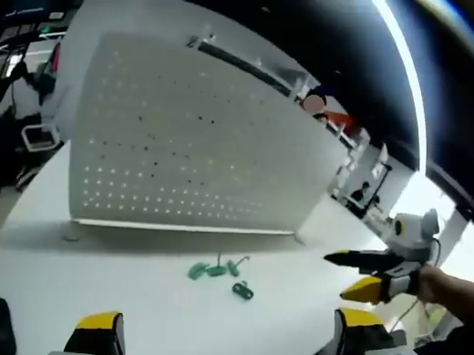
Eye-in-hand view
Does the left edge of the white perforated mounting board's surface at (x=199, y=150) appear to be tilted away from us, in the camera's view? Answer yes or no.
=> no
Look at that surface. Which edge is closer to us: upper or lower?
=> the upper edge
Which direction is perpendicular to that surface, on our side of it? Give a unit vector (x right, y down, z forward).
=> (0.44, 0.46, -0.77)
